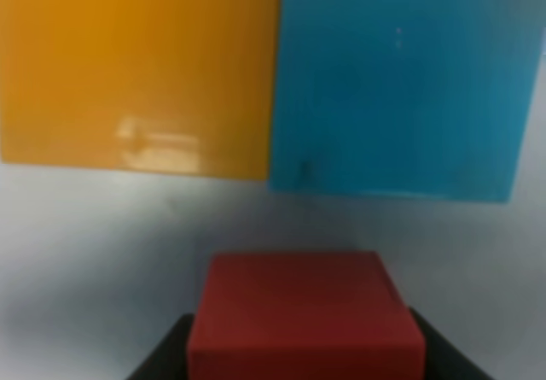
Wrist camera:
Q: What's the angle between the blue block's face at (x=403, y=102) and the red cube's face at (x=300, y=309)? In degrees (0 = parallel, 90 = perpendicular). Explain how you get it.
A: Normal (right, down, forward): x=0.02, y=0.22, z=-0.97
Other normal: x=-0.01, y=-0.93, z=-0.37
Result: 81°
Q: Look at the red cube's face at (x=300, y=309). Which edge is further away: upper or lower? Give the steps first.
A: Normal (right, down, forward): x=-0.01, y=-0.93, z=-0.37
Result: the upper edge
